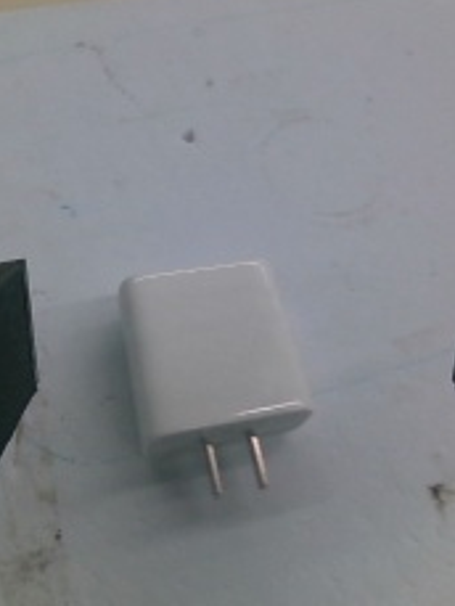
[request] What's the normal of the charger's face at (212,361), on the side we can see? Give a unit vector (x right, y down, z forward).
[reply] [0.11, -0.44, -0.89]
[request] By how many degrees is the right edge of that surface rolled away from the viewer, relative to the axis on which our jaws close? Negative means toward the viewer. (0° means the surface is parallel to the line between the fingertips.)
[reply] 3
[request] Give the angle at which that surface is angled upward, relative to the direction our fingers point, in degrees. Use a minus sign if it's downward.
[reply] 45
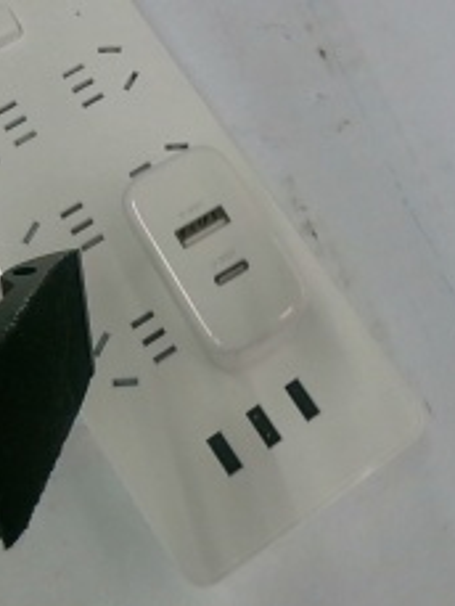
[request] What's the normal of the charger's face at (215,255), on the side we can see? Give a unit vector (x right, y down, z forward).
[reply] [0.03, -0.22, -0.98]
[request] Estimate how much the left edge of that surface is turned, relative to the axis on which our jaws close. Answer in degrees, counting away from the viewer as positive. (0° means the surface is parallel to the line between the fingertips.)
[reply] -3
